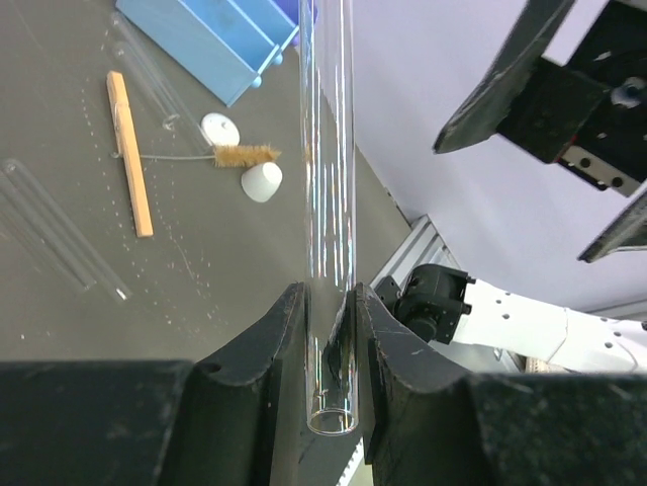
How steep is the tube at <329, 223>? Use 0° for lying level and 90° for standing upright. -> 21°
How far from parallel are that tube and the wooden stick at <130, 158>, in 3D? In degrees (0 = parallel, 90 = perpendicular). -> 19°
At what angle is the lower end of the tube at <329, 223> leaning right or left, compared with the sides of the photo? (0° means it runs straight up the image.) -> right by 1°
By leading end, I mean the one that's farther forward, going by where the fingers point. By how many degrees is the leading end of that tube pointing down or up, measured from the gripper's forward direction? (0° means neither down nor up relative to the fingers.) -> up by 42°
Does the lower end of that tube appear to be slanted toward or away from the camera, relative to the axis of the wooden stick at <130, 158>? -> away
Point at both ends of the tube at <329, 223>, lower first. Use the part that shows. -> <332, 434> and <326, 0>
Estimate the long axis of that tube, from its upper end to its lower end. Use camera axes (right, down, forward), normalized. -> (0.01, 1.00, 0.03)
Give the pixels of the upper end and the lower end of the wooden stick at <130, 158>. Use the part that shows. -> <112, 71> and <147, 236>
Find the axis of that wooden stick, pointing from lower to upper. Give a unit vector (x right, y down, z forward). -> (-0.28, -0.95, 0.17)
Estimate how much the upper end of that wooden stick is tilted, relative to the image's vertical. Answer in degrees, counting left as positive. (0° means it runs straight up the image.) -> 12
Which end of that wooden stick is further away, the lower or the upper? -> upper
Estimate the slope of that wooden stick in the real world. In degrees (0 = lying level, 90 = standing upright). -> 2°
